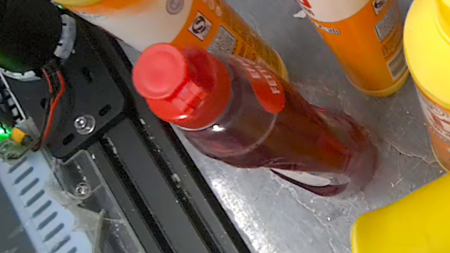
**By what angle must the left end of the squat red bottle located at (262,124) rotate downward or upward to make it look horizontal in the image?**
turn it down by 26 degrees

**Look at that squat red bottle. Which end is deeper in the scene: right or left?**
right

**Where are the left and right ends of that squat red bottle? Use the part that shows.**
(136,62) and (371,177)

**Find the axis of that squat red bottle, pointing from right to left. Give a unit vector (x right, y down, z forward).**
(-0.70, -0.31, -0.65)

